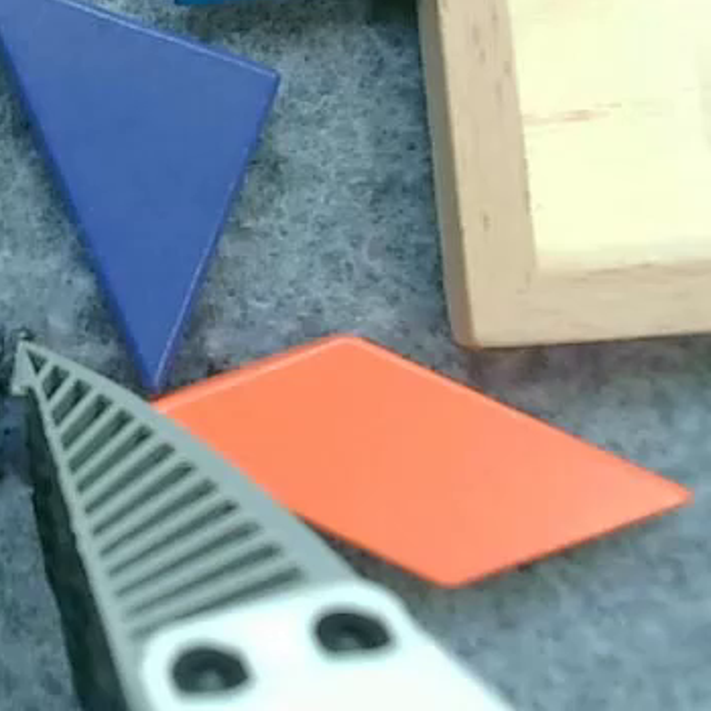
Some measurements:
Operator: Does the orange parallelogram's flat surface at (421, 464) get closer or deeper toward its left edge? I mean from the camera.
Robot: closer
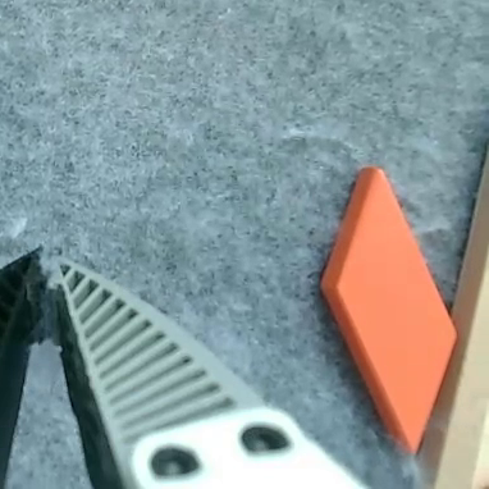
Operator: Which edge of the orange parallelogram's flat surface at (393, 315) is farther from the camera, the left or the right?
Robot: right
